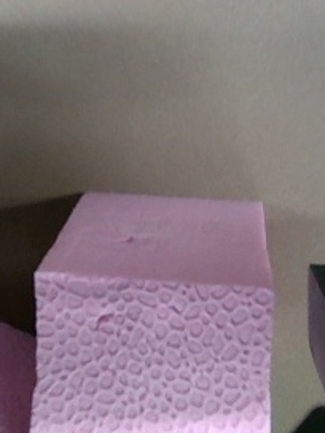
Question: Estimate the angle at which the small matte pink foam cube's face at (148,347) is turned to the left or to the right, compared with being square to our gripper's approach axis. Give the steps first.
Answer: Normal (right, down, forward): [-0.08, 0.34, -0.94]
Fingers: [0.00, -0.37, 0.93]
Result: 5 deg to the left.

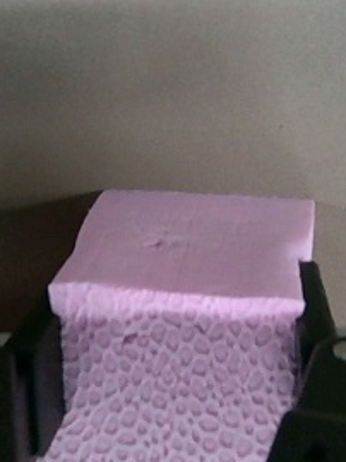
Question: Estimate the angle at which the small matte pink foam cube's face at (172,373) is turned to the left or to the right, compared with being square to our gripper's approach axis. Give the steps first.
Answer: Normal (right, down, forward): [-0.12, 0.24, -0.96]
Fingers: [0.07, -0.37, 0.93]
Result: 3 deg to the left.

